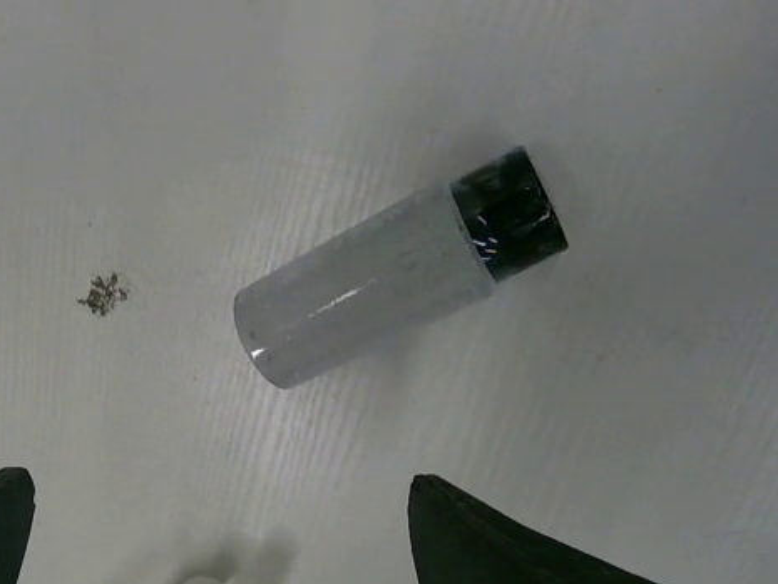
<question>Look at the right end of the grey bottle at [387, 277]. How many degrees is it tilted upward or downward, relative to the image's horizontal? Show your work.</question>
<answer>Ends: right [548, 195]; left [244, 349]
Result: 27° up</answer>
